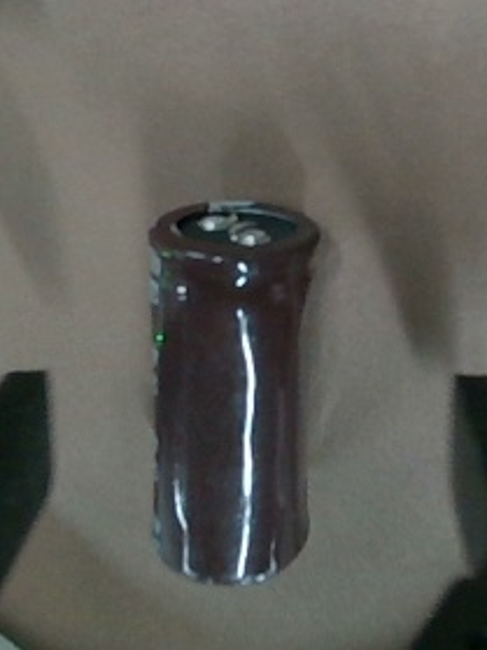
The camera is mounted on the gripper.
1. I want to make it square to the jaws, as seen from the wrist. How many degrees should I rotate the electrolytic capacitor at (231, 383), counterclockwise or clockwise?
turn it CCW by 3°
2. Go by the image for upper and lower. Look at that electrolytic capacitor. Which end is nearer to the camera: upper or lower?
upper
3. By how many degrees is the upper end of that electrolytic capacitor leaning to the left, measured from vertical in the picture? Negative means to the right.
-1
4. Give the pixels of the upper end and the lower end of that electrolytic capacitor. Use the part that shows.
(236, 203) and (226, 583)
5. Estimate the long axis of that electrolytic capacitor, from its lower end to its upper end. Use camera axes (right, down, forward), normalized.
x=0.02, y=-0.93, z=-0.36
